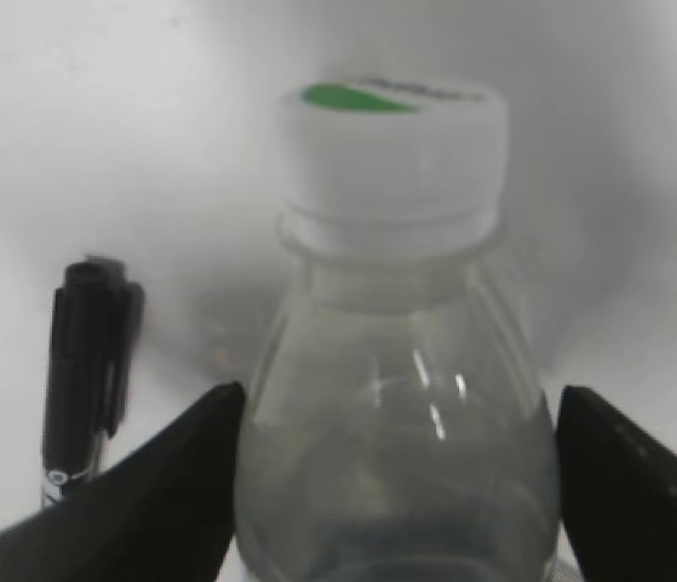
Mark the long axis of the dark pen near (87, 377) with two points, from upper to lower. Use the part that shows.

(108, 260) and (63, 506)

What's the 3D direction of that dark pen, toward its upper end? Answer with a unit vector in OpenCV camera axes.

[0.30, -0.85, -0.43]

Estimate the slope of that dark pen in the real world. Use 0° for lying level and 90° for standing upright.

2 degrees

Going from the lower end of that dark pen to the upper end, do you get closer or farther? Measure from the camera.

Closer

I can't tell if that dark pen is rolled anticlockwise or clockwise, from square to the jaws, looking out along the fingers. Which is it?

Clockwise

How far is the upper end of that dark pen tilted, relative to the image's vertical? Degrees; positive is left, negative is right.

-10

